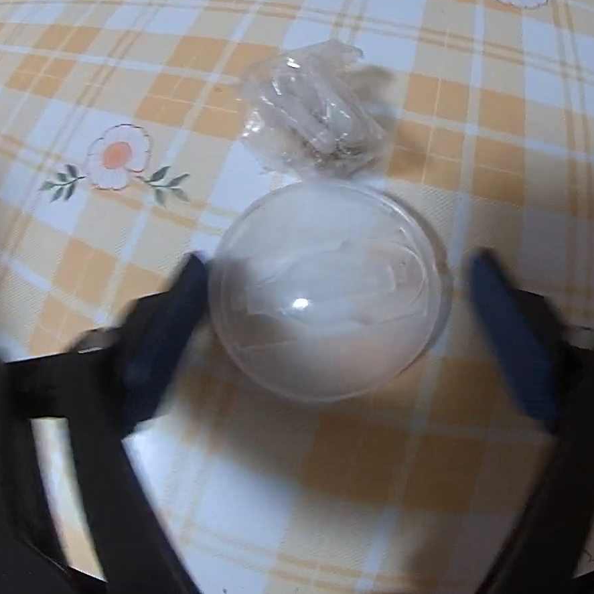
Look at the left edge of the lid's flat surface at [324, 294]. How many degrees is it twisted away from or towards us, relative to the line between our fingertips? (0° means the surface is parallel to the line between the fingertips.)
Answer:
1 deg away.
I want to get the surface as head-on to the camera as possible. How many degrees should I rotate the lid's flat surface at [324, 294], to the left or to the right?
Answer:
Turn it 3 deg right.
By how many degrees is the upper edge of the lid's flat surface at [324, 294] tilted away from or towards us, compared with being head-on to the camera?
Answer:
11 deg away.
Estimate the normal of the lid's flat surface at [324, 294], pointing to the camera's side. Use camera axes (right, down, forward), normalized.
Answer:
x=-0.12, y=-0.19, z=-0.97
